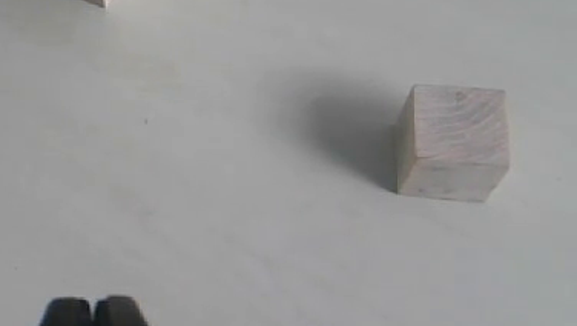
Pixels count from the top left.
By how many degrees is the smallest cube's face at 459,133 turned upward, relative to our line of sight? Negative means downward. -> 29
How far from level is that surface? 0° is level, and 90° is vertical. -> 0°.
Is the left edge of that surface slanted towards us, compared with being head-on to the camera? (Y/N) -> Y
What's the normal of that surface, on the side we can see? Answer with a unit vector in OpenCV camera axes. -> x=0.08, y=-0.43, z=-0.90
